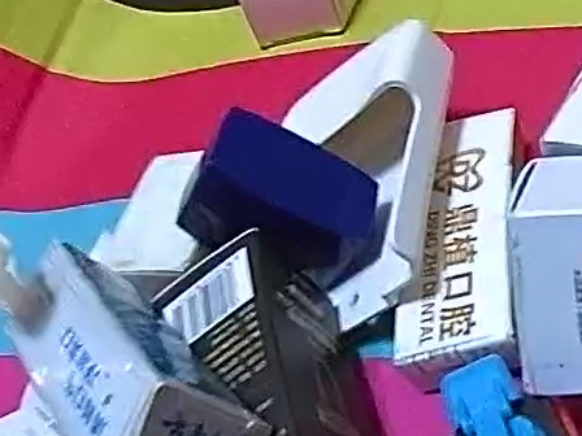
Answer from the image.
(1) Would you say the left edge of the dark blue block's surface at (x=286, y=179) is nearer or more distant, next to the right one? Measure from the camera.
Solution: Nearer
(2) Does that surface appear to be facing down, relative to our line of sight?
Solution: No
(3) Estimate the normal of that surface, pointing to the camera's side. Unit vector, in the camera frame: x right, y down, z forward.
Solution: x=0.35, y=-0.44, z=-0.83
